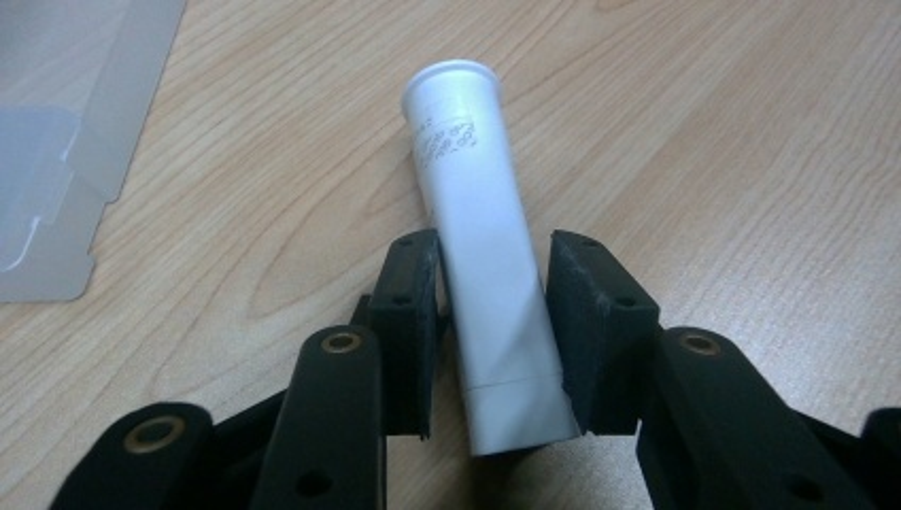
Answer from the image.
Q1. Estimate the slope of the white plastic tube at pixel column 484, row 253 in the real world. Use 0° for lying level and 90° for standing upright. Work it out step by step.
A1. Ends: lower column 528, row 446; upper column 441, row 63
Axis, upper to lower (right, down, forward): x=0.20, y=0.95, z=-0.25
Up: x=-0.02, y=-0.41, z=-0.91
Result: 9 deg

